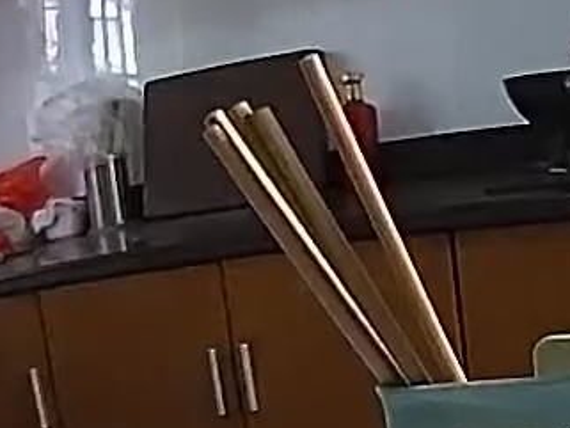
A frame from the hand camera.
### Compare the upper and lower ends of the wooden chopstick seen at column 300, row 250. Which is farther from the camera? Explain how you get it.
Ends: lower column 395, row 384; upper column 208, row 114
Axis, upper to lower (right, down, forward): (0.57, 0.80, 0.19)
Result: Lower

